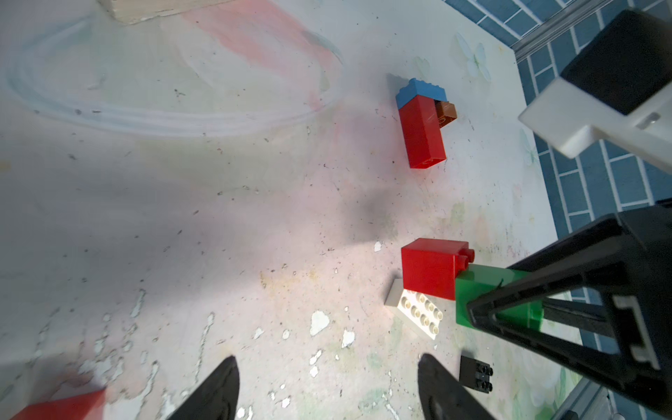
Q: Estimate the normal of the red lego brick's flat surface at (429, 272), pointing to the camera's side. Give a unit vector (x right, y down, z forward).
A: x=-0.71, y=0.17, z=-0.68
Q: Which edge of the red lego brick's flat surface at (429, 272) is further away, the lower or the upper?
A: lower
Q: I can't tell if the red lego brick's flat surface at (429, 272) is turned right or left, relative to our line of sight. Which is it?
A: left
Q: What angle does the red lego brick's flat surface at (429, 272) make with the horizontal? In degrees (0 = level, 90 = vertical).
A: 81°
